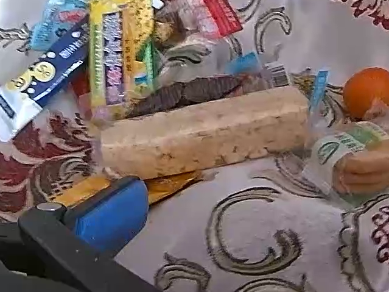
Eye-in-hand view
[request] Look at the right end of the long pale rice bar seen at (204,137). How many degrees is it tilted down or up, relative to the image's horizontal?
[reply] 11° up
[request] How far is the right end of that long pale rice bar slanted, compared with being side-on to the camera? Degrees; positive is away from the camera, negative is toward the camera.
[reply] 3
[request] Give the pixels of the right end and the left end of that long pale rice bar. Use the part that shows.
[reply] (310,115) and (99,157)
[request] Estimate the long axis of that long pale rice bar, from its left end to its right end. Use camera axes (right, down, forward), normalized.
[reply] (0.98, -0.20, 0.02)
